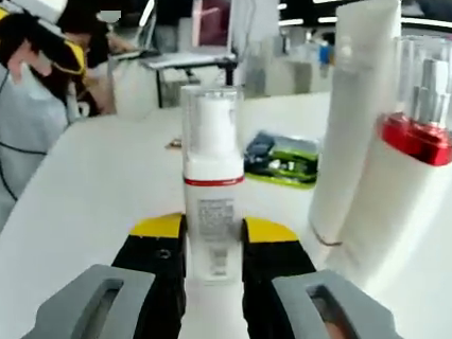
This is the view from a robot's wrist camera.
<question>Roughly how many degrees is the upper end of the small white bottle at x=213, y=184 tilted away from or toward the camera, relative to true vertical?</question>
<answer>10° away</answer>
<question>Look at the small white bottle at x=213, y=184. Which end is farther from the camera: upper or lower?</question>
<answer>lower</answer>
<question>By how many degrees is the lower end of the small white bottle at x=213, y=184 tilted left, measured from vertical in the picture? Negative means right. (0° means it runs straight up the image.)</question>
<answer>-1</answer>
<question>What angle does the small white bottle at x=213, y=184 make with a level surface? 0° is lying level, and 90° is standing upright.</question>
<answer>80°</answer>
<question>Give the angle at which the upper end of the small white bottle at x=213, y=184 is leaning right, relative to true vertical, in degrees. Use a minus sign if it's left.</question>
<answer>0</answer>
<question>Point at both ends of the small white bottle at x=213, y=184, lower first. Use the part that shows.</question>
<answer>x=215, y=282 and x=211, y=85</answer>
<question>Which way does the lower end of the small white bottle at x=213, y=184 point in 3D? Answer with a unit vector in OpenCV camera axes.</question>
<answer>x=0.01, y=0.93, z=0.36</answer>
